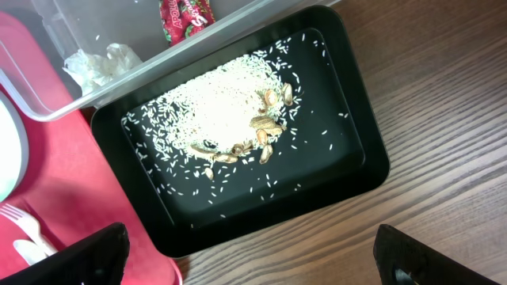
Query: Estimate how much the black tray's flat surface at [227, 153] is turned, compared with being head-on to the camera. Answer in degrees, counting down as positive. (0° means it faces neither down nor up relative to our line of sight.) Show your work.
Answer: Normal (right, down, forward): [-0.05, 0.22, -0.97]
Result: 16
